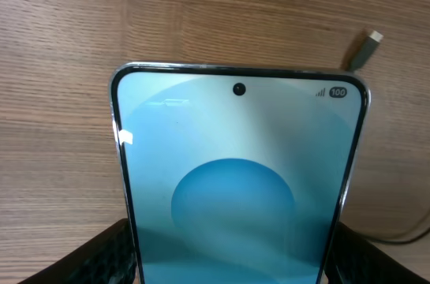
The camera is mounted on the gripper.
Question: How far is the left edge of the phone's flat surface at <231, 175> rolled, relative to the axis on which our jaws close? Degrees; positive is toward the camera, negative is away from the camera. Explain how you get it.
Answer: Normal (right, down, forward): (-0.07, 0.37, -0.93)
Line between the fingertips: (1.00, 0.01, -0.07)
Result: 0

